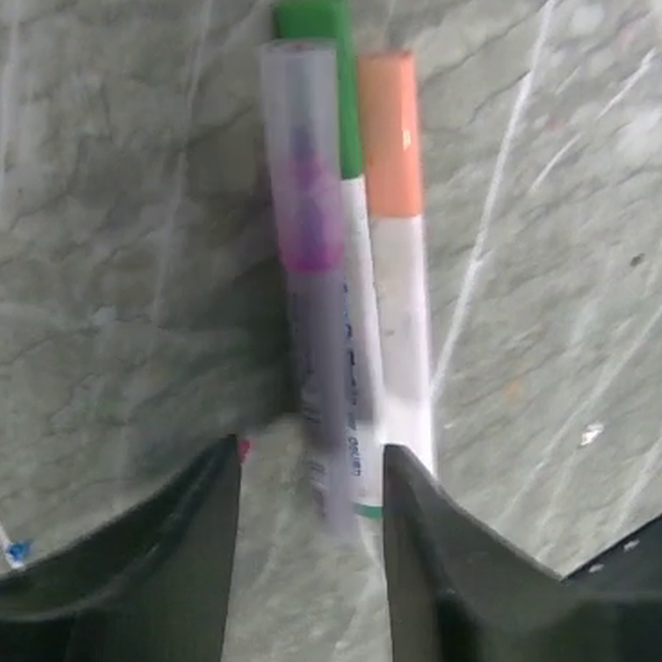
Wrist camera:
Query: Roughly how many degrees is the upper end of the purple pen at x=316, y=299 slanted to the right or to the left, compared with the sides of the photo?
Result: To the left by 5 degrees
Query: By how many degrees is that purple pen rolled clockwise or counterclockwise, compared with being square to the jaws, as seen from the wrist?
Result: Counterclockwise by 3 degrees
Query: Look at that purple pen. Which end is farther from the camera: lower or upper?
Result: The lower end
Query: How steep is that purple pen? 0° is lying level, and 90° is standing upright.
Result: 3 degrees
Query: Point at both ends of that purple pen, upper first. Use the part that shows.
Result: x=294, y=39 and x=337, y=541
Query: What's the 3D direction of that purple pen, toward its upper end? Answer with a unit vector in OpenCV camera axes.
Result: (-0.06, -0.83, -0.55)
